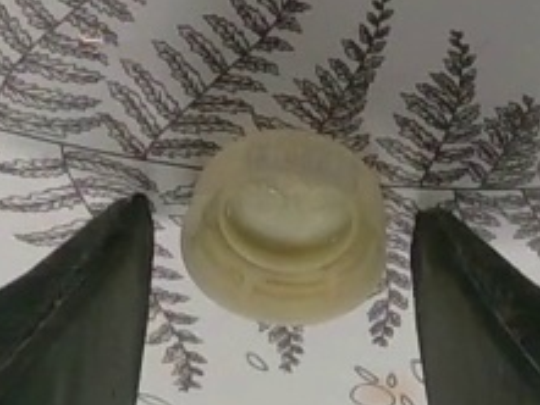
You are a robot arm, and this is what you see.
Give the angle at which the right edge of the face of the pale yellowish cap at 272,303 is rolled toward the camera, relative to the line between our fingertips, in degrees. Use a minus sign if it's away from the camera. 0
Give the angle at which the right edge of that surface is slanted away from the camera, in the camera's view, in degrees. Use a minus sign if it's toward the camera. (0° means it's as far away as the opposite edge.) -1
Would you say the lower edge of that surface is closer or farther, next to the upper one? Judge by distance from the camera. Farther
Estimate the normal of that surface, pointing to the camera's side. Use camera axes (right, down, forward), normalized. [-0.02, 0.53, -0.85]
